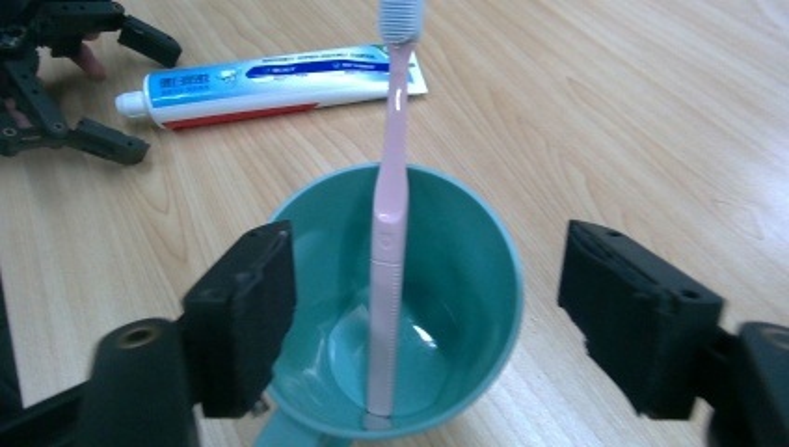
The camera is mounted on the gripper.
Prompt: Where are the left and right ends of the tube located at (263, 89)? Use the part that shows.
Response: (117, 111) and (389, 70)

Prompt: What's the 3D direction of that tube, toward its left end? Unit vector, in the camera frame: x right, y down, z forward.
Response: (-0.97, 0.19, -0.12)

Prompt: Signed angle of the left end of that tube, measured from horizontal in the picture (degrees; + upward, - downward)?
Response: -9

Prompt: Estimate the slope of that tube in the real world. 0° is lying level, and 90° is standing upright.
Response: 4 degrees

